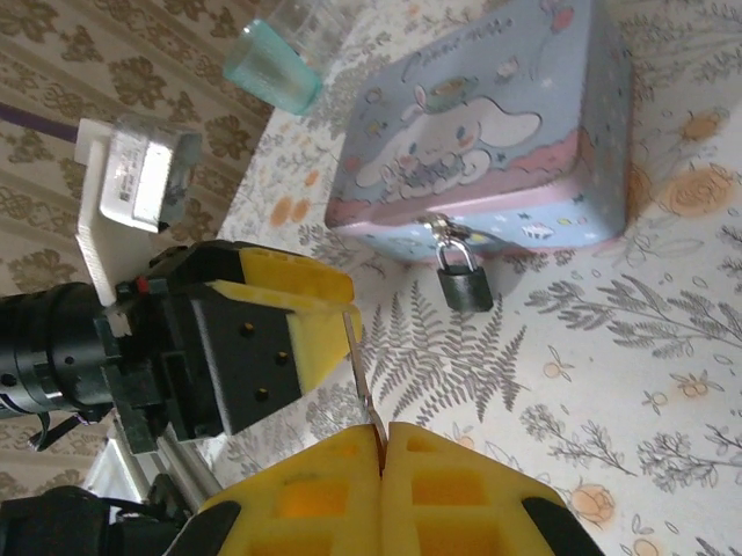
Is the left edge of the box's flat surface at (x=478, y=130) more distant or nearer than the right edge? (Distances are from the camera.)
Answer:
more distant
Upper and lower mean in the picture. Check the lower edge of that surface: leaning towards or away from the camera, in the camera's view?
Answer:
towards
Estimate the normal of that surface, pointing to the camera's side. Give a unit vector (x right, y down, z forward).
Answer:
[-0.69, -0.33, -0.65]
